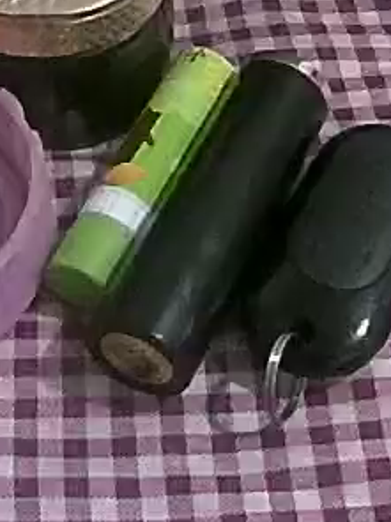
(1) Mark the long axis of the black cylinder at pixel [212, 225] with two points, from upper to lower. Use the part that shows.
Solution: [299, 68] and [123, 380]
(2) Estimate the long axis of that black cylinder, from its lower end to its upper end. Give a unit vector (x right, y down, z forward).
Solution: x=0.42, y=-0.75, z=0.51
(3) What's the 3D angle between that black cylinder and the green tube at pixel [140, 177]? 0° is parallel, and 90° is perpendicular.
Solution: 1 deg
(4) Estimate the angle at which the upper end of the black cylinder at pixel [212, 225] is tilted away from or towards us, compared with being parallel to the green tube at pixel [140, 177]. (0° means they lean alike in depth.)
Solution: Towards by 1 deg
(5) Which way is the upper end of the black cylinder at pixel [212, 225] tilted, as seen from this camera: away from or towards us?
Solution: Away
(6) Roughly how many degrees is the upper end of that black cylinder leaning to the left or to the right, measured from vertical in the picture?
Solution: Right by 29 deg
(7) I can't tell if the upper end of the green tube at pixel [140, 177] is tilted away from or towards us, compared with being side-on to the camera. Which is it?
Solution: Away
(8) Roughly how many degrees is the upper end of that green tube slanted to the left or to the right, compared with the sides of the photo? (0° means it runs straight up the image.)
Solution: Right by 31 deg
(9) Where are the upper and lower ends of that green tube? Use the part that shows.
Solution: [216, 52] and [64, 302]
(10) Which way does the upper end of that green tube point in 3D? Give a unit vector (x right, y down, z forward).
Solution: x=0.41, y=-0.75, z=0.51
